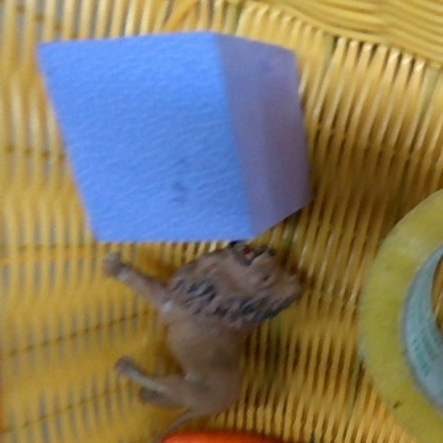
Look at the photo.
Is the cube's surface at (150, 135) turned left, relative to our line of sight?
yep
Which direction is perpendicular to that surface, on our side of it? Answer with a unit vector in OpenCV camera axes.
x=-0.42, y=0.19, z=-0.89
